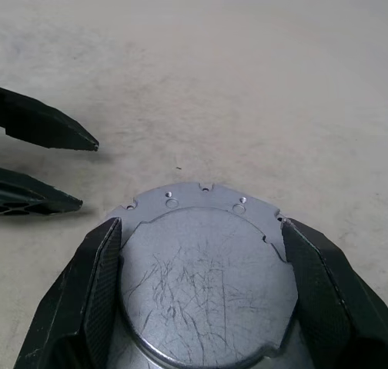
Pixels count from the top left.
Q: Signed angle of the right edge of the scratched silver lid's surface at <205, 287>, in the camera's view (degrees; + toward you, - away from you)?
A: -4
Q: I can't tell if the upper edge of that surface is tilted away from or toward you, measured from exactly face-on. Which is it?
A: away
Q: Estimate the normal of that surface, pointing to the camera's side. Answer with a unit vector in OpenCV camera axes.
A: x=0.03, y=-0.71, z=-0.70
